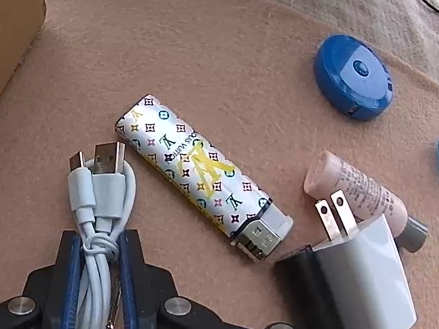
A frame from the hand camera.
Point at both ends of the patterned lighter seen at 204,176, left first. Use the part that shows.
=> 128,107 and 277,247
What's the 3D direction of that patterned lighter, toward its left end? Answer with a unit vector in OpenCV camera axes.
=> [-0.74, -0.67, 0.06]
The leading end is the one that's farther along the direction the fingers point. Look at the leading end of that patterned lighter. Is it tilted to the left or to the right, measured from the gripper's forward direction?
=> left
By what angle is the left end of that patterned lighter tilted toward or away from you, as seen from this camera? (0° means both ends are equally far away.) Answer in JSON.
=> {"direction": "away", "degrees": 4}
